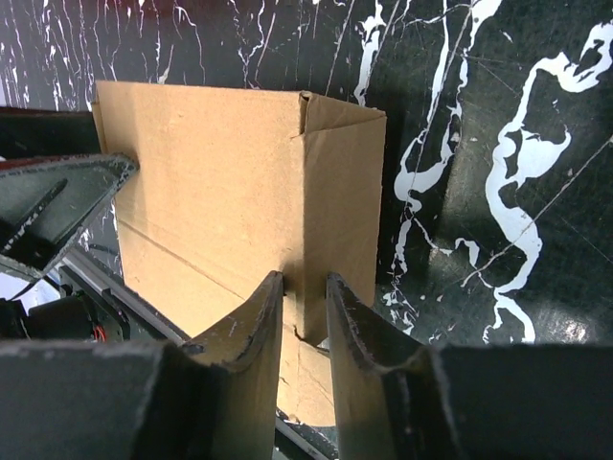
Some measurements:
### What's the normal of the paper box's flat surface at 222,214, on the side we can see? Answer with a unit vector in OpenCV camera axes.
(-0.69, 0.25, -0.69)

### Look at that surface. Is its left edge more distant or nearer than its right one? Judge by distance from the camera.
More distant

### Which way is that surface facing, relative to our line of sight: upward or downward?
Down

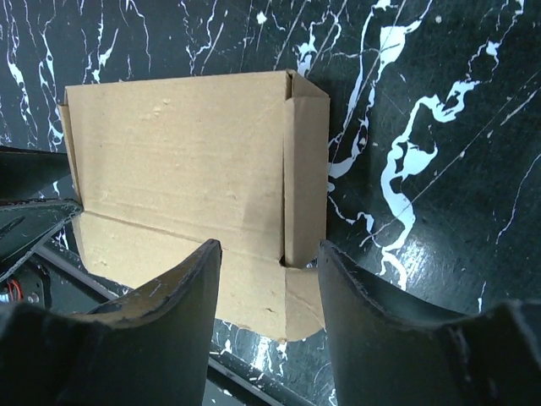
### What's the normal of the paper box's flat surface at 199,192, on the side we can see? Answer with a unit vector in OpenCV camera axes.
(-0.48, 0.19, -0.86)

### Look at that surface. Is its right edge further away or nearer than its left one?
Nearer

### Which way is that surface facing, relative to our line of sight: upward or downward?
Down

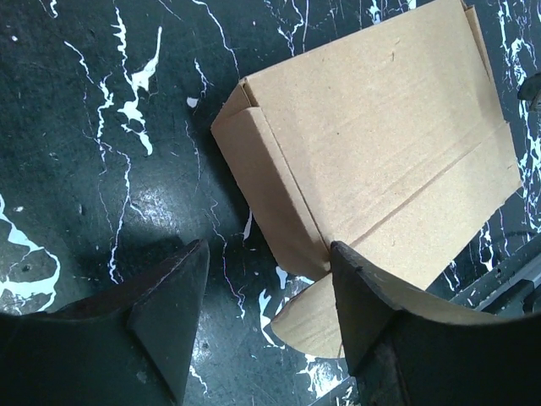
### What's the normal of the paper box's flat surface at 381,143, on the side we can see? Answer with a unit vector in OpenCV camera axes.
(0.46, -0.04, -0.89)

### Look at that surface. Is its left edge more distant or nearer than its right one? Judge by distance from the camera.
Nearer

